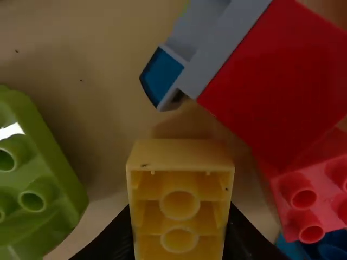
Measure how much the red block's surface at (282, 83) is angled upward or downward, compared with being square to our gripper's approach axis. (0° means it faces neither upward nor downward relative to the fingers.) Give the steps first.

Normal (right, down, forward): [-0.28, 0.18, -0.94]
Fingers: [0.02, -0.43, 0.90]
Result: 15 degrees upward

